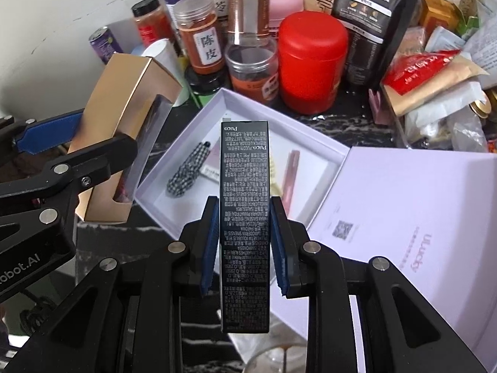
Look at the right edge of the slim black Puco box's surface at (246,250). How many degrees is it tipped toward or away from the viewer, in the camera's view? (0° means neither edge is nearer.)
1 deg toward.
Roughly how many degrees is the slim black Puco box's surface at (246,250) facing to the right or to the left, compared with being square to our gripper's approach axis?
3 deg left.
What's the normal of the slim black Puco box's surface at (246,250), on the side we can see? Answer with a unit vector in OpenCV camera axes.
x=-0.02, y=-0.15, z=-0.99
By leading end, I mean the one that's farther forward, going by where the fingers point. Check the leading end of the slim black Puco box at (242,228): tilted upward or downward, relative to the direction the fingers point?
Up.
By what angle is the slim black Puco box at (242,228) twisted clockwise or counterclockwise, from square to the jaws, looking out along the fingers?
1 deg CCW.
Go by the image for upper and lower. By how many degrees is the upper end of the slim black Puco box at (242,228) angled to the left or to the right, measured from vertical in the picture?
1 deg left.
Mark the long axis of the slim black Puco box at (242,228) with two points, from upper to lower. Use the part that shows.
(242,121) and (243,334)
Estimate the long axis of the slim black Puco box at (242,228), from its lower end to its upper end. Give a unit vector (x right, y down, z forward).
x=-0.01, y=-0.99, z=0.13
